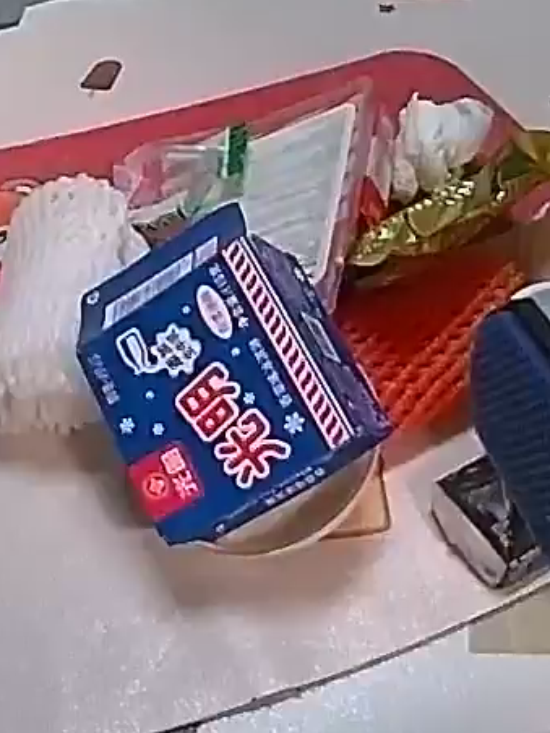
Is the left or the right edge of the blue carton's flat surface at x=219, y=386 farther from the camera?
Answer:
the left edge
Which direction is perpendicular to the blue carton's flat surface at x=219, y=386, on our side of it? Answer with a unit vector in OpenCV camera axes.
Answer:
[-0.36, -0.10, -0.93]
